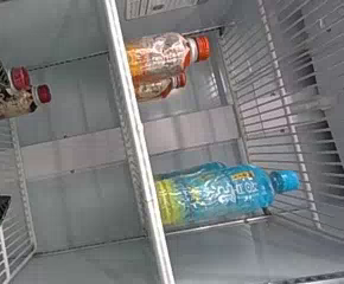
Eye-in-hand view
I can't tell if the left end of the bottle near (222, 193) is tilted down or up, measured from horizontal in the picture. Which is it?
down
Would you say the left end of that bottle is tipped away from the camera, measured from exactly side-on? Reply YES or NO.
NO
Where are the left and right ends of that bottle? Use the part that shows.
(158, 204) and (298, 179)
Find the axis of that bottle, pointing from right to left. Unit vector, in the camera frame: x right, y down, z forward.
(-0.96, 0.18, -0.23)
